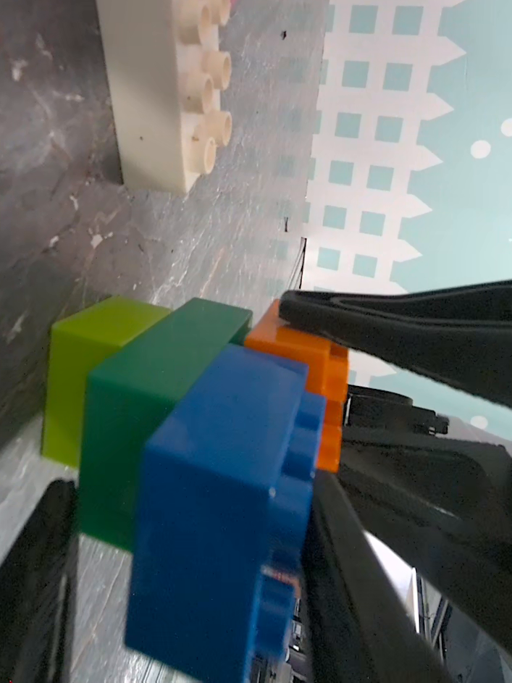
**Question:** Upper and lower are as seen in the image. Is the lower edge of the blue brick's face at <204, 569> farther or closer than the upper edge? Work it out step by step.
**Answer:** Normal (right, down, forward): x=-0.11, y=0.30, z=-0.95
Result: Farther.

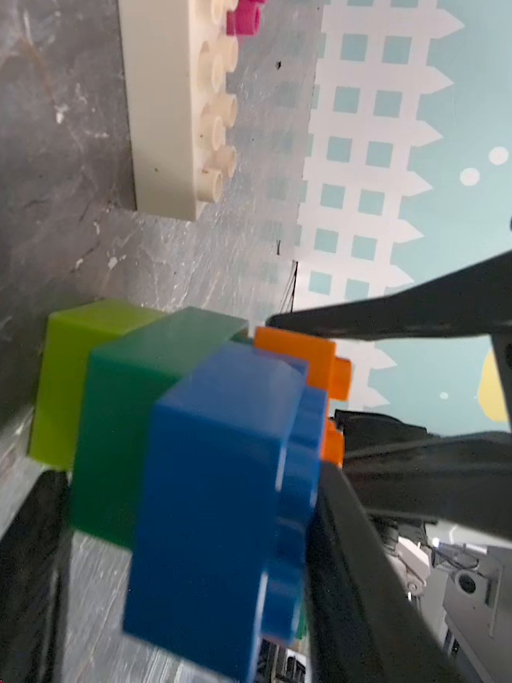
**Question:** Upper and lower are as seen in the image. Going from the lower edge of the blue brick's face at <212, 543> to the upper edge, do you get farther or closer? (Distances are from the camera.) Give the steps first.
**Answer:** Normal (right, down, forward): x=-0.14, y=0.18, z=-0.97
Result: Closer.

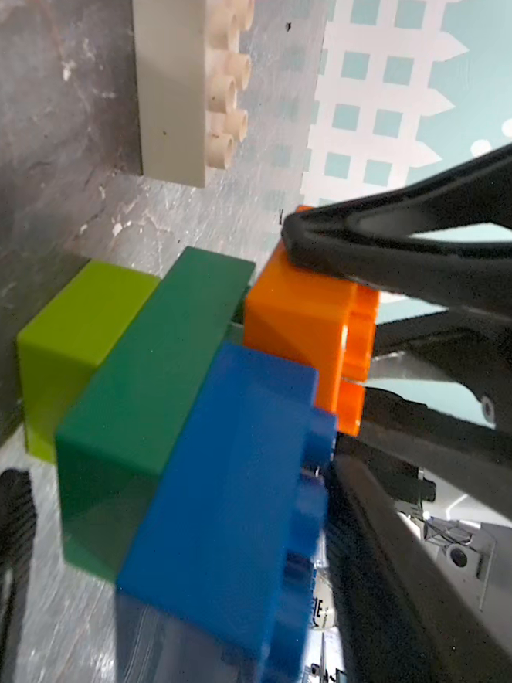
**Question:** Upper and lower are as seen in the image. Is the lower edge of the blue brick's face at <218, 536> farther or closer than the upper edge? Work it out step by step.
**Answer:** Normal (right, down, forward): x=0.20, y=-0.73, z=-0.65
Result: Closer.

